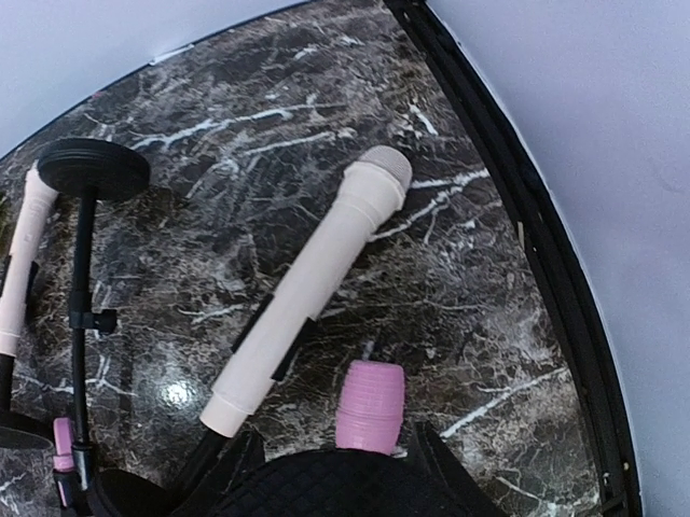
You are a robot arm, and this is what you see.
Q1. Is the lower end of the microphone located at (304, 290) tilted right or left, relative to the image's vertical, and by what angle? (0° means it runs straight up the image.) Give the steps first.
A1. Ends: lower (213, 430); upper (397, 150)
Result: left by 33 deg

